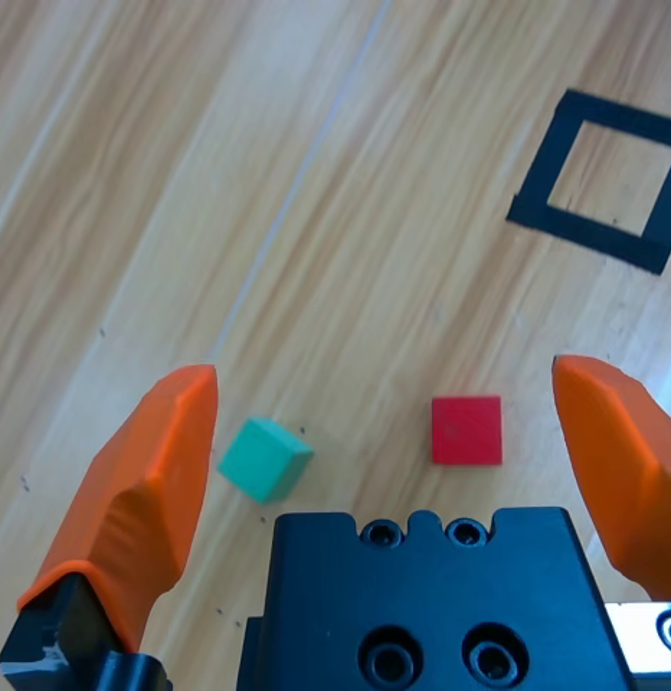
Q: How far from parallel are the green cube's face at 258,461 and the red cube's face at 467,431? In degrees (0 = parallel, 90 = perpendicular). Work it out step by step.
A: Normal (right, down, forward): [-0.26, -0.18, -0.95]
Other normal: [-0.29, -0.20, -0.94]
Result: 2 deg
